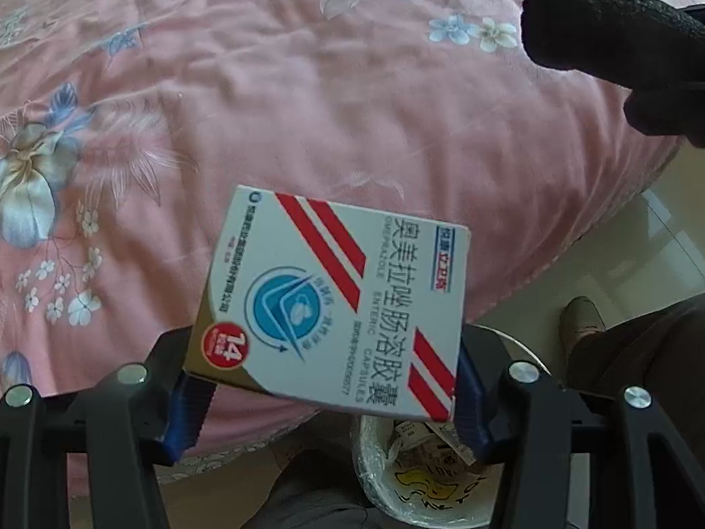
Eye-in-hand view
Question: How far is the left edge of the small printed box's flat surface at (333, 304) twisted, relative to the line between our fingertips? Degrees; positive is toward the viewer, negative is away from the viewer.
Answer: 2

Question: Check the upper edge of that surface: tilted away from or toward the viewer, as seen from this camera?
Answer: Away.

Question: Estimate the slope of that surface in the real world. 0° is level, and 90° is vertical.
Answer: 14 degrees.

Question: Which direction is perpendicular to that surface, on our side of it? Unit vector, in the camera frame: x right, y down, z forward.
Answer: (0.09, -0.29, -0.95)

